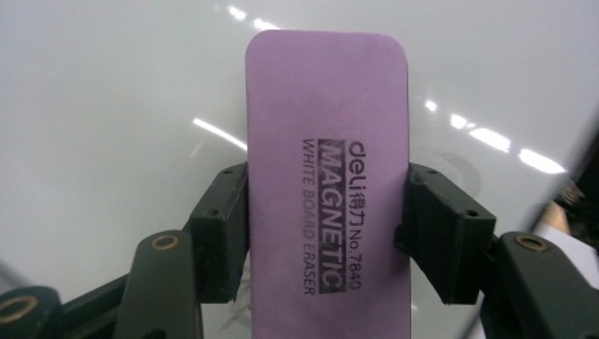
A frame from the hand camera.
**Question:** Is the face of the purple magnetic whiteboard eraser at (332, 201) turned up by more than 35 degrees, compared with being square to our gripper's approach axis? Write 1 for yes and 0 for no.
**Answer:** 0

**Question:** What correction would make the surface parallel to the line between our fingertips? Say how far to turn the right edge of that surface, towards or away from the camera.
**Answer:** Turn it towards the camera by 1 degree

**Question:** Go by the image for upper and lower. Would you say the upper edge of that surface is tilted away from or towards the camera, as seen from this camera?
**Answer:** Towards the camera

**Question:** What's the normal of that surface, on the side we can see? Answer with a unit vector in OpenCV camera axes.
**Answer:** (0.03, 0.08, -1.00)

